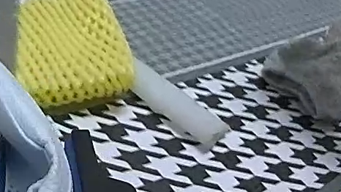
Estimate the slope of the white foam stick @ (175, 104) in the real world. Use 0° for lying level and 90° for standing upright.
0°
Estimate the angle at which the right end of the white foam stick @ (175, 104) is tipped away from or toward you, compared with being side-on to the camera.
24° toward me
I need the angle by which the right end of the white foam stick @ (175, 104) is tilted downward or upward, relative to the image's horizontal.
37° downward
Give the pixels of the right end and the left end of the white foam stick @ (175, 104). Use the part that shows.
(222, 141) and (127, 68)
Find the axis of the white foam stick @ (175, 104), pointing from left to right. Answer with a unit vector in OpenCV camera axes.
(0.73, 0.54, -0.42)
